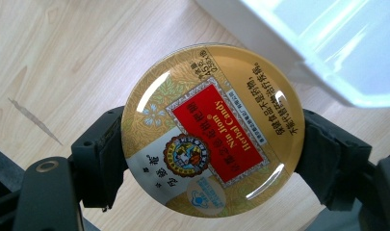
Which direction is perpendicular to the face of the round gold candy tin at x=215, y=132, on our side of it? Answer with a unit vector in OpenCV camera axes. (0.03, 0.22, -0.98)
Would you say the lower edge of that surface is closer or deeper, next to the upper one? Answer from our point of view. deeper
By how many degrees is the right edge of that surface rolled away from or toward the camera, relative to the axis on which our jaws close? toward by 1°
